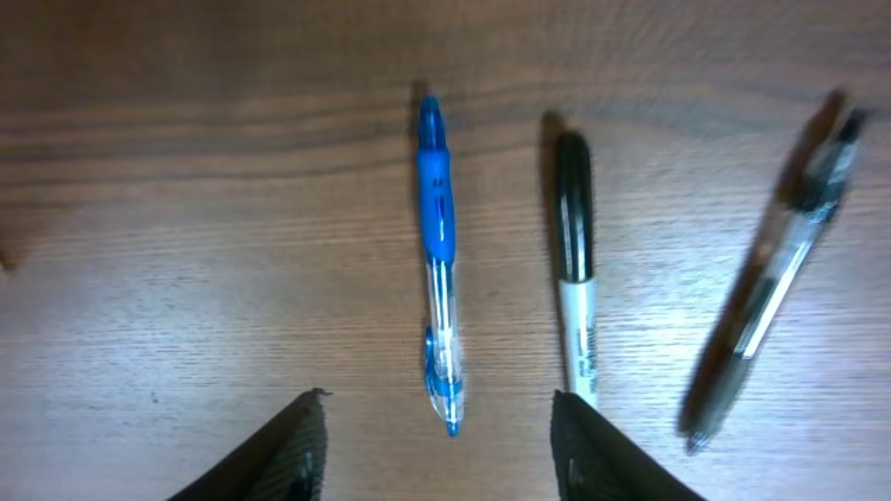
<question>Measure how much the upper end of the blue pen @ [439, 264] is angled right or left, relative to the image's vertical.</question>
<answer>3° left.</answer>
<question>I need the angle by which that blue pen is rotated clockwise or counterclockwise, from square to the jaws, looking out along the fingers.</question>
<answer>3° counterclockwise.</answer>
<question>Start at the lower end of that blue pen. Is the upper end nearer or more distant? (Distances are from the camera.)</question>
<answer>Nearer.</answer>
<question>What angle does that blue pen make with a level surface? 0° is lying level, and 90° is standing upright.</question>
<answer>2°.</answer>
